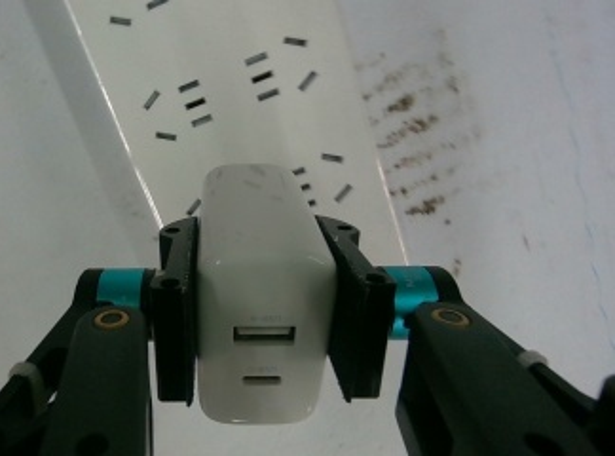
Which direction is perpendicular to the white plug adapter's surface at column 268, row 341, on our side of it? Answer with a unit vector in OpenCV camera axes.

x=0.23, y=0.35, z=-0.91

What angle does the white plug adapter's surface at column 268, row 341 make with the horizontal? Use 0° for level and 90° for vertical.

8°.

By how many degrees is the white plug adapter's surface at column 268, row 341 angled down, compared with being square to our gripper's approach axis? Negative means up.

3

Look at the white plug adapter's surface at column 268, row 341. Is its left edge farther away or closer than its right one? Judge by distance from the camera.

Closer.

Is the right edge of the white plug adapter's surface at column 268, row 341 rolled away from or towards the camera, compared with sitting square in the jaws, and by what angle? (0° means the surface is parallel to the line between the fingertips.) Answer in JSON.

{"direction": "away", "degrees": 1}

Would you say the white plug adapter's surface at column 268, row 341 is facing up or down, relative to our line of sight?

Down.

